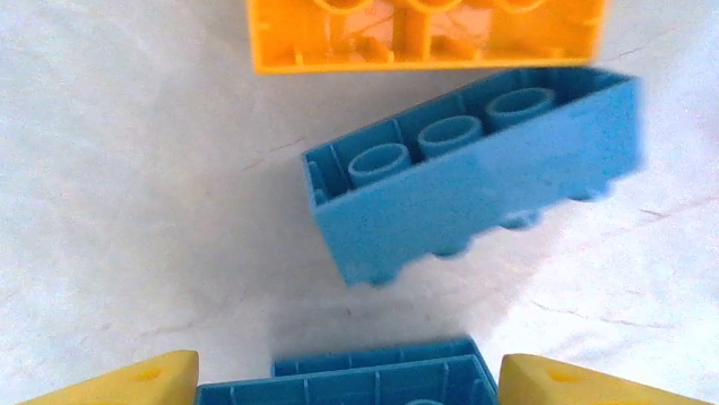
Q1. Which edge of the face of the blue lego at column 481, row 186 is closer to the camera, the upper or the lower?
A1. upper

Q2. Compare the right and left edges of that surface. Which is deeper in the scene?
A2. right

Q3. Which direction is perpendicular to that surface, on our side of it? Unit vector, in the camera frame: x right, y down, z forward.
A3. (0.16, 0.42, -0.89)

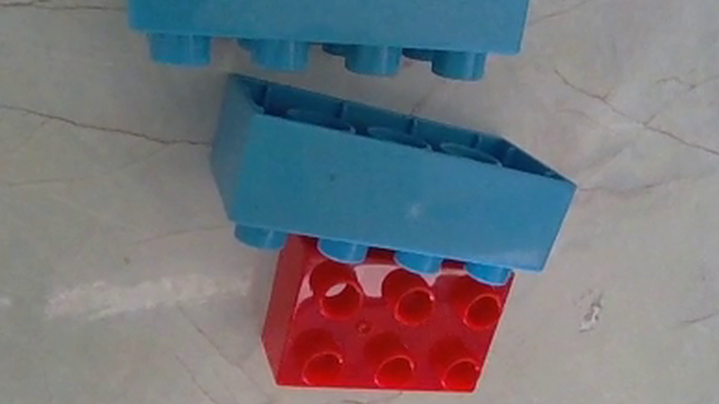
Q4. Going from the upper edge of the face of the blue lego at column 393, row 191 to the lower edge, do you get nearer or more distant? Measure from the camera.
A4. more distant

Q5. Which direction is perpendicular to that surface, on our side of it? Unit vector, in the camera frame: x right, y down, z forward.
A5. (0.28, 0.36, -0.89)

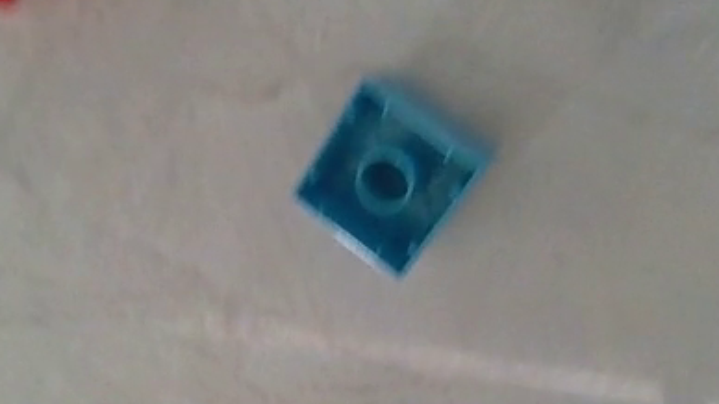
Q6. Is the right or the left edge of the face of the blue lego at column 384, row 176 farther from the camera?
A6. left

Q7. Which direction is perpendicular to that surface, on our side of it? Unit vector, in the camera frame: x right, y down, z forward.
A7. (-0.32, 0.18, -0.93)

